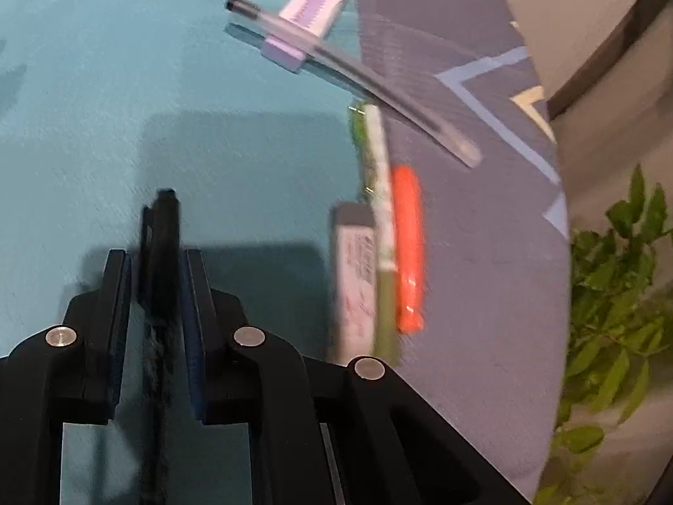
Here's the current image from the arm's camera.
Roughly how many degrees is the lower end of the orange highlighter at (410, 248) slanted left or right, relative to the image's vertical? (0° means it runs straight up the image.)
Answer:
2° right
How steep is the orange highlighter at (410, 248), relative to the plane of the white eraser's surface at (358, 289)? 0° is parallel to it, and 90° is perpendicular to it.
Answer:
2°
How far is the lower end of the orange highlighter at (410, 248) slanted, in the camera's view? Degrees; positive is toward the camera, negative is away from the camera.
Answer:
12
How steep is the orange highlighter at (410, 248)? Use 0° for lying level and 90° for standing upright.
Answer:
1°
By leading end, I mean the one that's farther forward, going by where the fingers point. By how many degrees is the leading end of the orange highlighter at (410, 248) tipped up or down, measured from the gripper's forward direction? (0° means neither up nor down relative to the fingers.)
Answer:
51° up
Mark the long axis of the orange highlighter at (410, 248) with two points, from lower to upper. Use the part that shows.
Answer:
(409, 334) and (403, 163)
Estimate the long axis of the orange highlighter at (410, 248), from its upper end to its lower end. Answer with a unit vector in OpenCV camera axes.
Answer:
x=0.01, y=0.98, z=-0.20
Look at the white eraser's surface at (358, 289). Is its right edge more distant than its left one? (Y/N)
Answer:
Y
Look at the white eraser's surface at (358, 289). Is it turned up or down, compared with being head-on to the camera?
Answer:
Up
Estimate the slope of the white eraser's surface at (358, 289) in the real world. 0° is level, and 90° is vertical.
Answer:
2°
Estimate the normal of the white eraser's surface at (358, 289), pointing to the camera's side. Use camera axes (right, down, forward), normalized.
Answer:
x=0.37, y=-0.22, z=-0.90
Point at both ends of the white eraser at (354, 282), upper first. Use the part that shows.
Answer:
(350, 201) and (353, 363)
